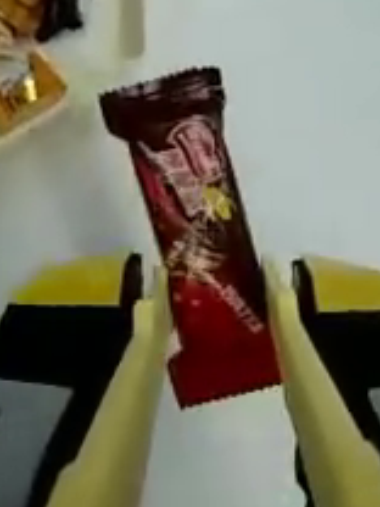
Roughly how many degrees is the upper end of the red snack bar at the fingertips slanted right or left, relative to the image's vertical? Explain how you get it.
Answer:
Ends: upper x=165, y=75; lower x=240, y=396
Result: left by 13 deg
